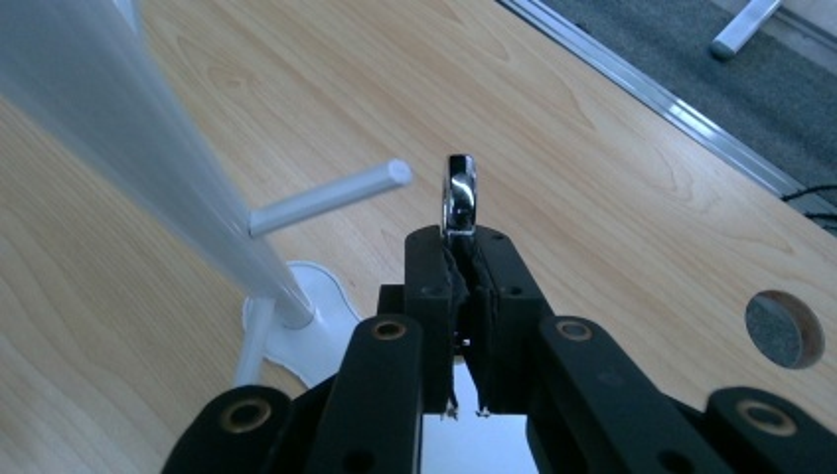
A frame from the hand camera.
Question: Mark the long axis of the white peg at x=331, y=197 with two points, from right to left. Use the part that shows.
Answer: x=410, y=168 and x=246, y=227

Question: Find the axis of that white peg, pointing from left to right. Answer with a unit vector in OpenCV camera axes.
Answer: [0.89, -0.26, -0.37]

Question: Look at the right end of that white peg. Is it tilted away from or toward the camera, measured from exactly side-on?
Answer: toward

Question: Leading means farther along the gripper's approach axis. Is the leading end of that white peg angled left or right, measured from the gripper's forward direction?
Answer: left

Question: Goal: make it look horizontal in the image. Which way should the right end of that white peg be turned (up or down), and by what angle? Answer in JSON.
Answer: {"turn": "down", "degrees": 20}

